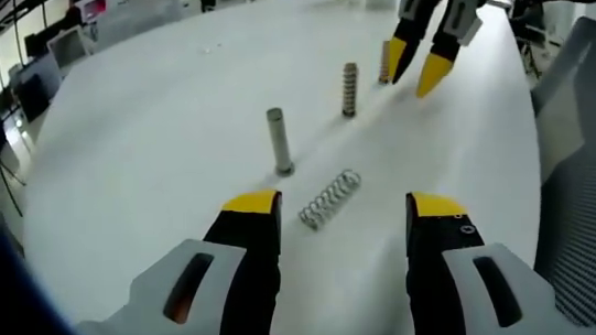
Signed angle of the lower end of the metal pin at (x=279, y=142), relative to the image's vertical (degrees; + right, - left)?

11

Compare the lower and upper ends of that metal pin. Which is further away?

Lower

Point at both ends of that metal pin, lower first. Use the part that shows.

(x=286, y=175) and (x=274, y=108)

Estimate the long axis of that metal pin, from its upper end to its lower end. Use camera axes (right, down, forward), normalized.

(0.09, 0.63, 0.77)

